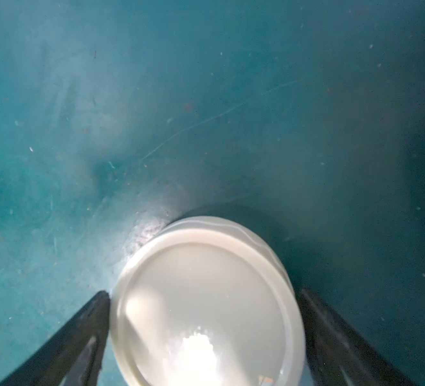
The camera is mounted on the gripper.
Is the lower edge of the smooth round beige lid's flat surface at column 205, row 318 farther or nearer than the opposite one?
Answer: farther
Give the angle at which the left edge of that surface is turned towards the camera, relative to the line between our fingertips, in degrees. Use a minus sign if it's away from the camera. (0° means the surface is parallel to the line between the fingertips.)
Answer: -10
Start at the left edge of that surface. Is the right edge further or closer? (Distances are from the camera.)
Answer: closer
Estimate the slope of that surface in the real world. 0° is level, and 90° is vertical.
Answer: 1°
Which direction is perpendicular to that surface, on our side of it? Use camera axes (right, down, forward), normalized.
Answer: x=-0.12, y=0.09, z=-0.99
